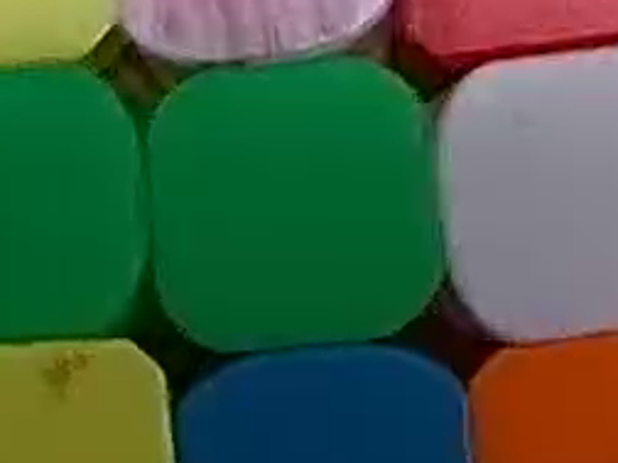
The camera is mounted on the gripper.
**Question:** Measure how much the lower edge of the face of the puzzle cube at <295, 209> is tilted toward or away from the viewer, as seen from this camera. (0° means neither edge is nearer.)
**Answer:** 1 degree away

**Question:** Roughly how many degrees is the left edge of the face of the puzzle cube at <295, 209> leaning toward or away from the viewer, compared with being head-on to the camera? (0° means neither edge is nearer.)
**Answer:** 3 degrees away

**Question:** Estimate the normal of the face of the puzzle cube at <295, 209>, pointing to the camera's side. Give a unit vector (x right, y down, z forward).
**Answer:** x=-0.04, y=0.04, z=-1.00

